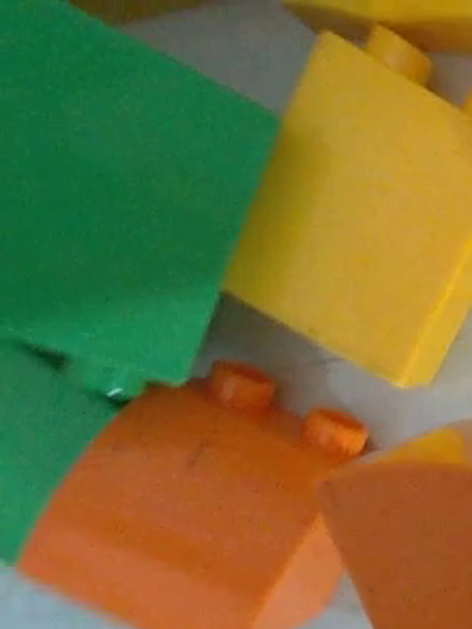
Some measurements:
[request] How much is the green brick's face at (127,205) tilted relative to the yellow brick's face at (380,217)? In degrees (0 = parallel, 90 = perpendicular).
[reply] 40 deg.
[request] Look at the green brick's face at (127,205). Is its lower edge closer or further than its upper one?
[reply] Further.
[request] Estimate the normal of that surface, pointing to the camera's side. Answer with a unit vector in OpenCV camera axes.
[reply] (0.17, 0.25, -0.95)
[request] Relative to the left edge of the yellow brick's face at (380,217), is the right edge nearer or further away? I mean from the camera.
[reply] Nearer.
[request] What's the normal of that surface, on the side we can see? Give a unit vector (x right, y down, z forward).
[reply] (-0.46, -0.02, -0.89)
